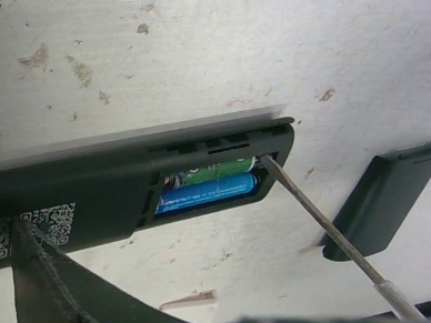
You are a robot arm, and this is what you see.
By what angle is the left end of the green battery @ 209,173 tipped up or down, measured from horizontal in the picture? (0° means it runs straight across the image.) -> down by 13°
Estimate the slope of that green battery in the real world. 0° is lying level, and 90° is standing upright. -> 0°
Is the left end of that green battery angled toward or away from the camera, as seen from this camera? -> toward
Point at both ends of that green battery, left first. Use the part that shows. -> 165,183 and 257,162
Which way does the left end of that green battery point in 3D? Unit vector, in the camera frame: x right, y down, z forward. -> (-0.75, 0.18, -0.64)
